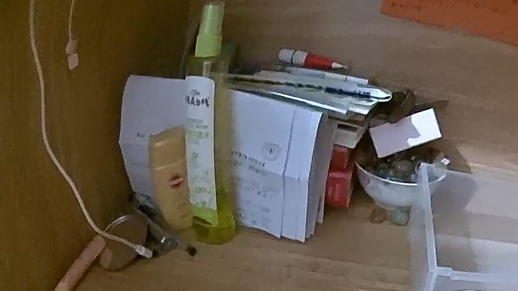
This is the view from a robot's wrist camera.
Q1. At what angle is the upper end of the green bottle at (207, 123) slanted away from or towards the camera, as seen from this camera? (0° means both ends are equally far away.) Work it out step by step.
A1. Ends: upper (214, 1); lower (219, 244)
Axis, lower to upper (right, down, forward): [-0.03, -0.94, -0.35]
Result: towards by 18°

